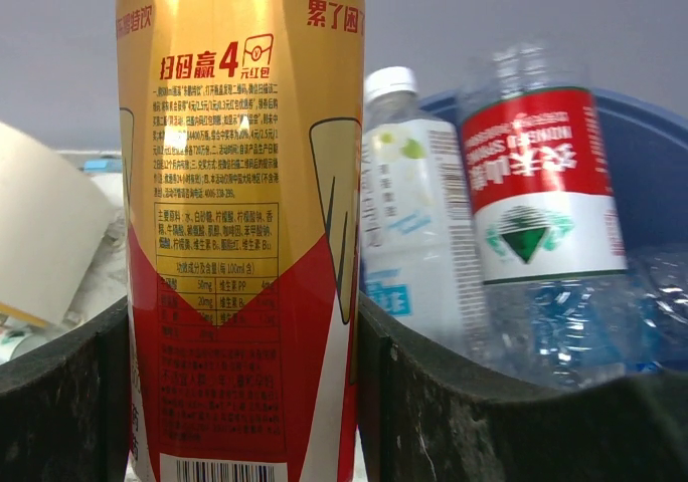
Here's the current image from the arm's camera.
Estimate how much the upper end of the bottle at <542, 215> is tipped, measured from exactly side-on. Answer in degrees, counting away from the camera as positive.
2
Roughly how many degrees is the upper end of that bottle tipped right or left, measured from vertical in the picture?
left by 14°
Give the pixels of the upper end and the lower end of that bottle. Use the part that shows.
<499, 50> and <586, 387>
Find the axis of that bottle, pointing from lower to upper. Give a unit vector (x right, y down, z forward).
[-0.20, -0.98, 0.07]
